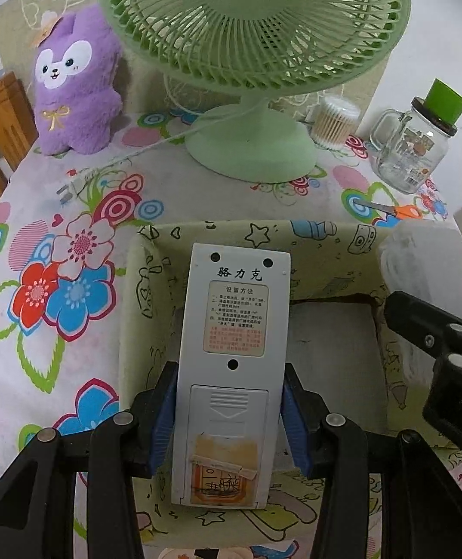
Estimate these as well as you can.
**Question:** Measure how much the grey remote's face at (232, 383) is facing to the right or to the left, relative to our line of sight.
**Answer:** right by 4°

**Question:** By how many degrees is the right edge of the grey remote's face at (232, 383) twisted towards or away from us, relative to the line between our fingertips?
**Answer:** away by 2°

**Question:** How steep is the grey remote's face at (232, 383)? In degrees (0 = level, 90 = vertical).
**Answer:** 12°

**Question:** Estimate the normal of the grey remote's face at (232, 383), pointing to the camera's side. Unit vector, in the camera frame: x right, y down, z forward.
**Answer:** x=0.06, y=-0.25, z=-0.97

